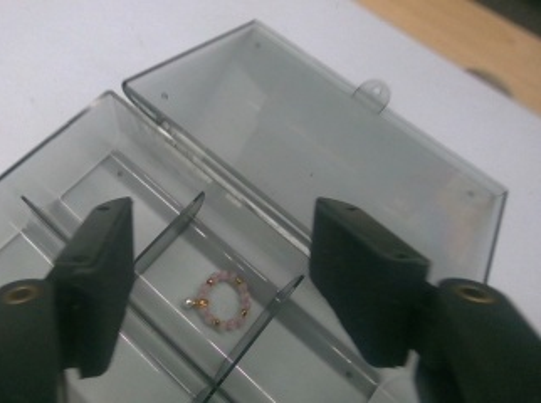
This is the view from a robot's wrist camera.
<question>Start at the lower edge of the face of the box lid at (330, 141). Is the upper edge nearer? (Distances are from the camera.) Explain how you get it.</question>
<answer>Normal (right, down, forward): [0.24, -0.37, -0.90]
Result: Nope.</answer>
